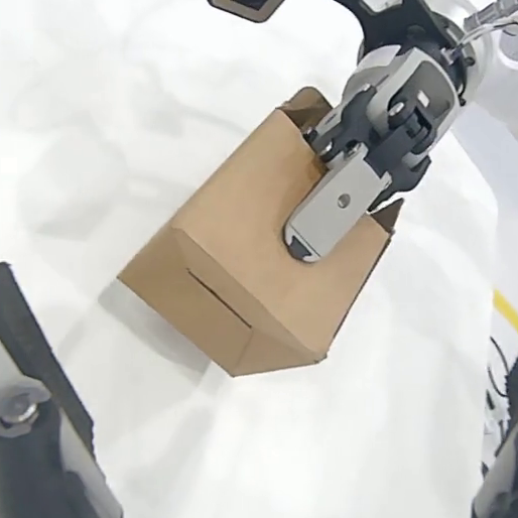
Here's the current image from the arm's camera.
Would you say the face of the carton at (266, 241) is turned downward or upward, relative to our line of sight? Upward
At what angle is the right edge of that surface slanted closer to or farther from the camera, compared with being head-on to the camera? Farther from the camera by 36 degrees
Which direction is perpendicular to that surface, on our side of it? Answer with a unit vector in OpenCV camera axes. x=0.55, y=-0.26, z=-0.79
